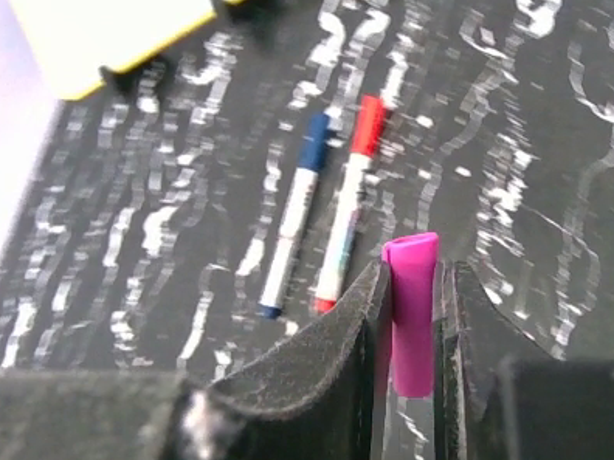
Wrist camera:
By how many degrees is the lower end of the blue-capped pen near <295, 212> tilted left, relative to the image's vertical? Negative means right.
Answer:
16
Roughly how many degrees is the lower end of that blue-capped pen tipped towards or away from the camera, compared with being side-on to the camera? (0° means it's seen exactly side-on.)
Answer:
7 deg towards the camera
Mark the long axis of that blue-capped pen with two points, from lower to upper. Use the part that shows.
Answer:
<266, 316> and <325, 111>
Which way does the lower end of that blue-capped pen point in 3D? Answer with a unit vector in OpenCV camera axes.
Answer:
x=-0.26, y=0.96, z=-0.10
